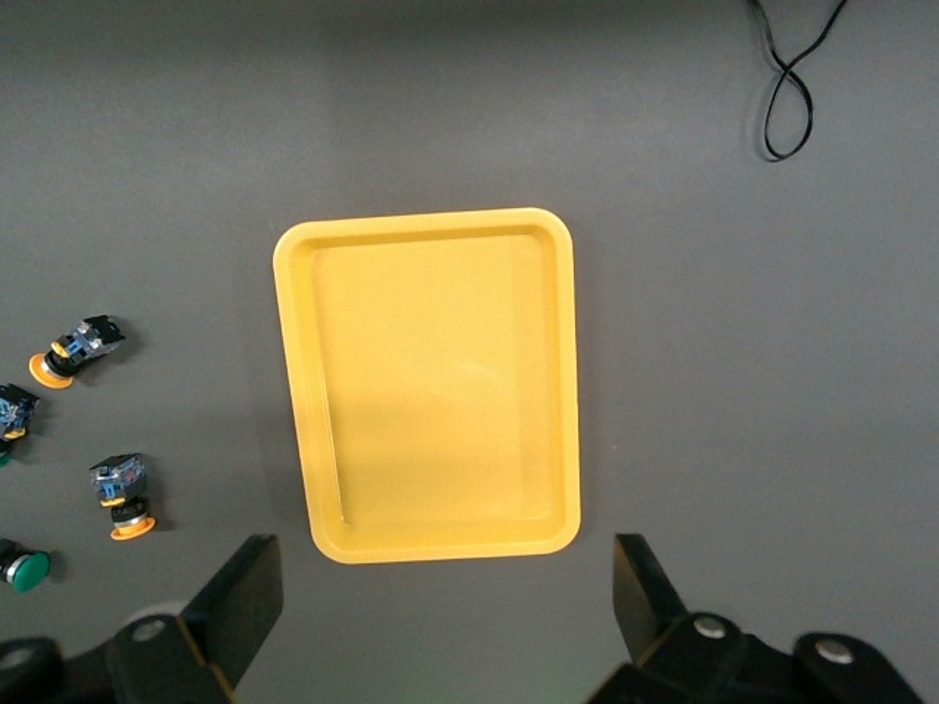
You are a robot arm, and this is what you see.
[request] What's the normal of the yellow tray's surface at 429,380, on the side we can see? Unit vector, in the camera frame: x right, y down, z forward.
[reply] x=-0.02, y=0.22, z=-0.98
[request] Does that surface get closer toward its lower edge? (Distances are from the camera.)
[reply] no
